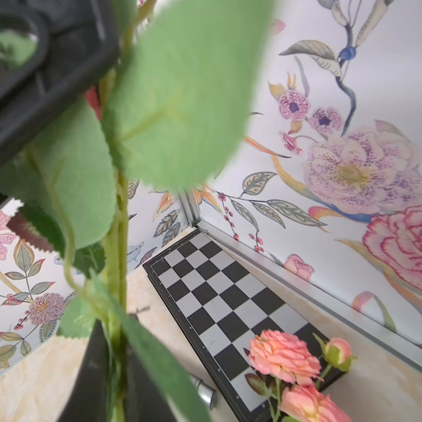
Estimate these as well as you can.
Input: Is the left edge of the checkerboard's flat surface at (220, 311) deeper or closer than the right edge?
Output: deeper
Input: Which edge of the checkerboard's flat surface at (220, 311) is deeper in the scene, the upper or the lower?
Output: upper
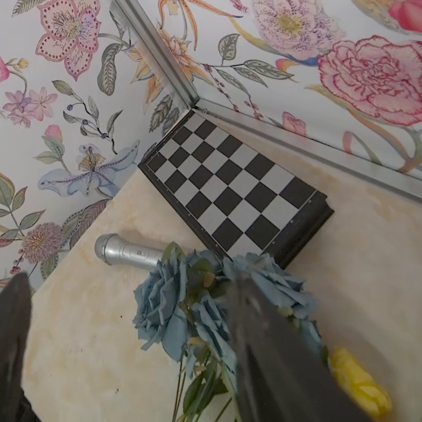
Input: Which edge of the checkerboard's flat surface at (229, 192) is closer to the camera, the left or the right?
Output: right
